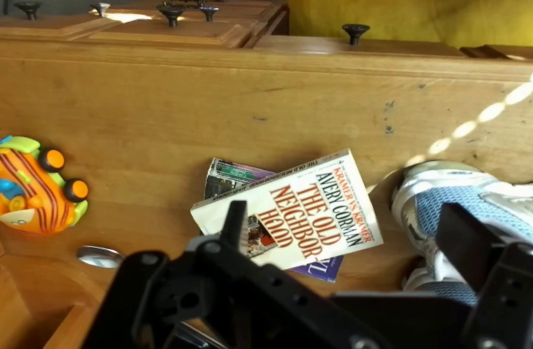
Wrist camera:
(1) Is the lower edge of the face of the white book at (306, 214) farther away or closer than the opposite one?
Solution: farther away
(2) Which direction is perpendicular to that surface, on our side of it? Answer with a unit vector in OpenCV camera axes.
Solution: x=-0.14, y=0.46, z=-0.87
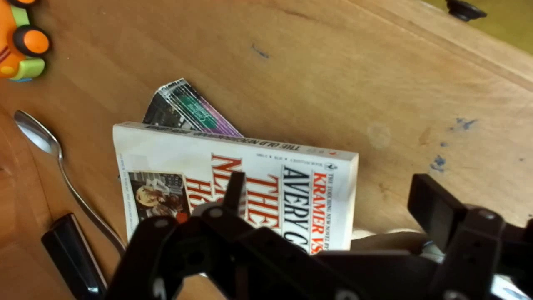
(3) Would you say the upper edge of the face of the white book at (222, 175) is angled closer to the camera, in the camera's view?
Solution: yep
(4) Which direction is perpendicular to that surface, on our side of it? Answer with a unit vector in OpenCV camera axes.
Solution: x=-0.45, y=0.29, z=-0.84
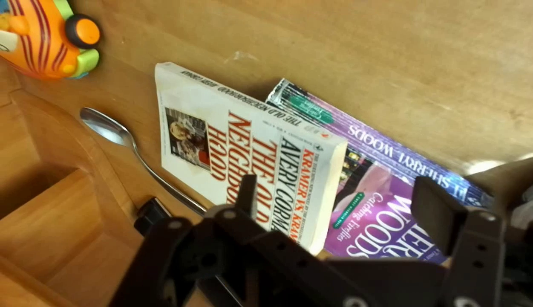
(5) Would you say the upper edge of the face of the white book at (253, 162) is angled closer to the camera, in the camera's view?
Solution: yep
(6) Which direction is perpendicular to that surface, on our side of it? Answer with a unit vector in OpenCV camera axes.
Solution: x=-0.58, y=0.42, z=-0.70
